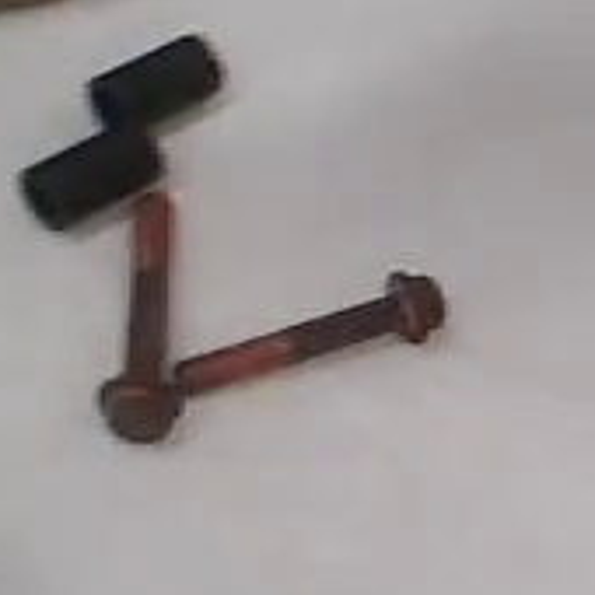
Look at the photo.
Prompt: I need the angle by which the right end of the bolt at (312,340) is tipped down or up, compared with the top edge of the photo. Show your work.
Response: Ends: right (444,298); left (176,383)
Result: up by 18°

